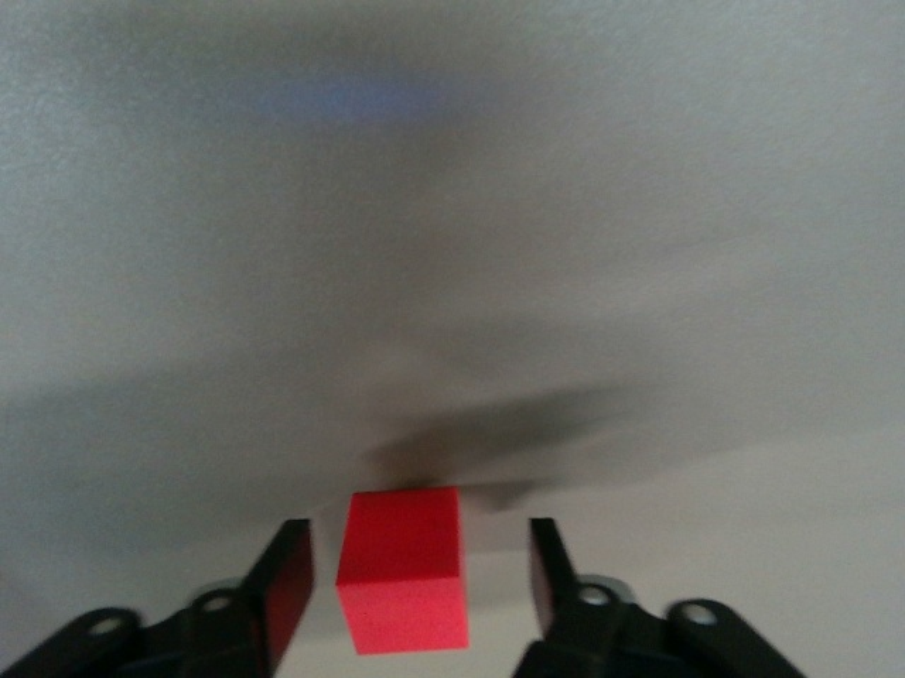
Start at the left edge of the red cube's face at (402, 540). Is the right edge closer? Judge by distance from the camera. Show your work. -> Normal (right, down, forward): [-0.11, -0.83, -0.55]
Result: yes
